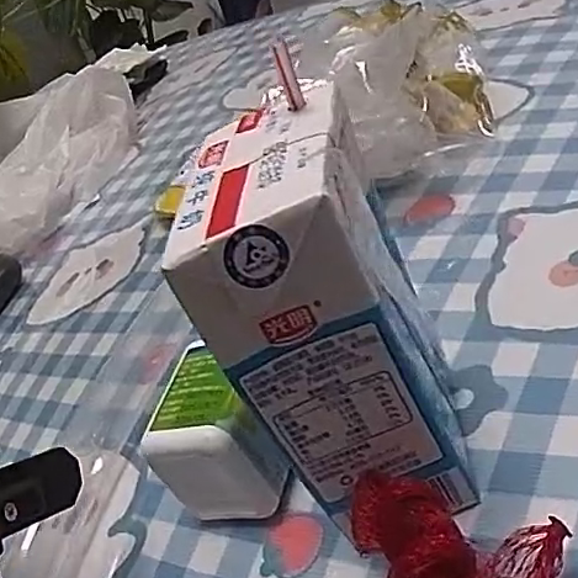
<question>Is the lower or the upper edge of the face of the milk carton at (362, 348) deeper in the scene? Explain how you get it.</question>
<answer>Normal (right, down, forward): (-0.02, 0.56, -0.83)
Result: Lower.</answer>
